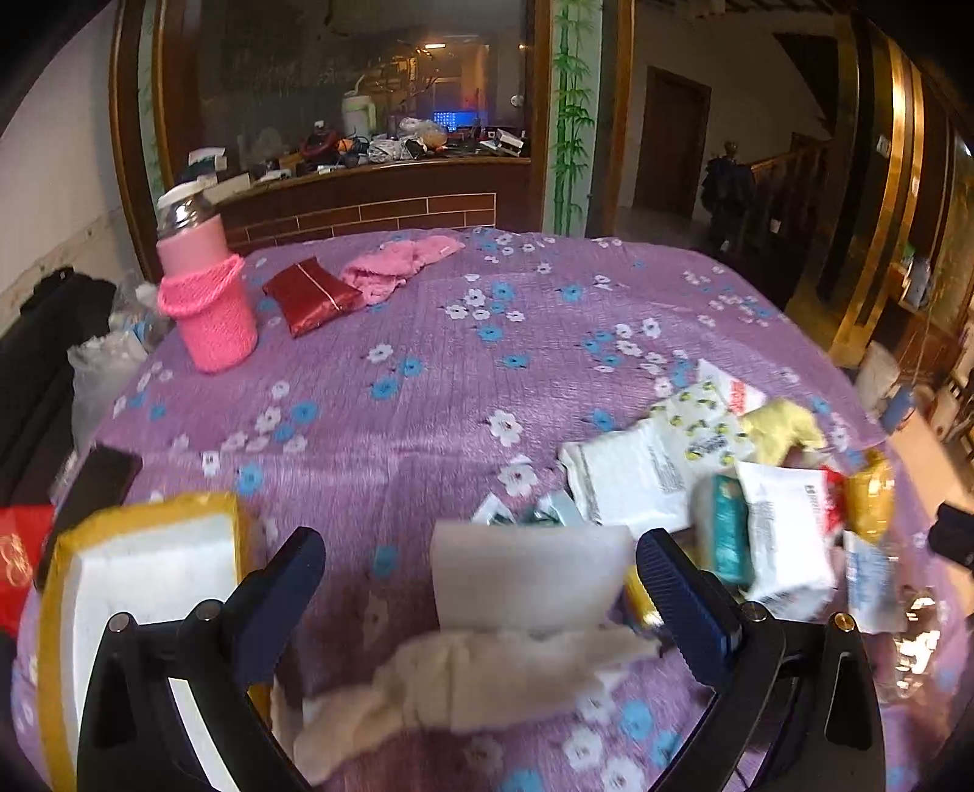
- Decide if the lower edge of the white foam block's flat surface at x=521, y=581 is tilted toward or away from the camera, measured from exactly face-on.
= away from the camera
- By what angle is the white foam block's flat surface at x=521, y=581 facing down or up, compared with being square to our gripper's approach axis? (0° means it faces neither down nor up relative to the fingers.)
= 1° up
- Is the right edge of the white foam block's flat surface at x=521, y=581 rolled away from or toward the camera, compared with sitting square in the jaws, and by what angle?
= 1° away from the camera
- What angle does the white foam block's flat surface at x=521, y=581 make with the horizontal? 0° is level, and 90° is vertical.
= 59°
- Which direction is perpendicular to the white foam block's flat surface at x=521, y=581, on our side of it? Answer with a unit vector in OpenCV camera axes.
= (0.04, 0.18, -0.98)
